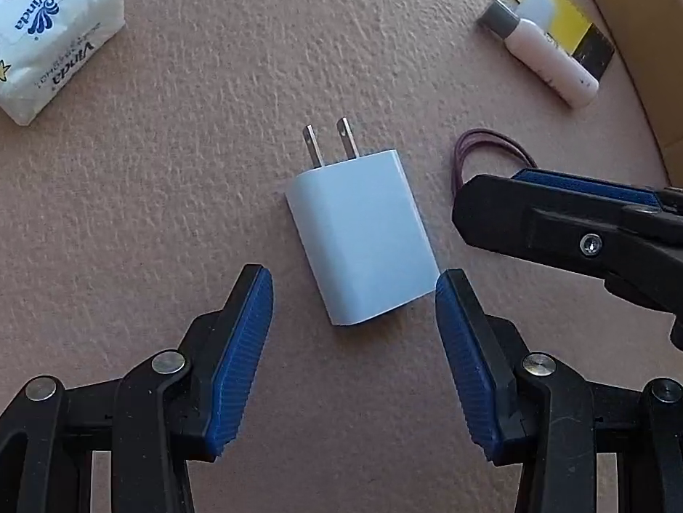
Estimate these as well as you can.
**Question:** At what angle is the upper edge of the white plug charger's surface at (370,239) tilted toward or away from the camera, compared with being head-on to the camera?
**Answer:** 3° away.

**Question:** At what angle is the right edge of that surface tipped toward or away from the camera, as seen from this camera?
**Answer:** 23° away.

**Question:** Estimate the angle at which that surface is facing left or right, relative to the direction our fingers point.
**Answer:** 22° right.

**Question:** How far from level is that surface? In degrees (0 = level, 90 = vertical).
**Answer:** 7°.

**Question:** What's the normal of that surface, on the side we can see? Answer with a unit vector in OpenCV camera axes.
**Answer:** (0.32, -0.02, -0.95)

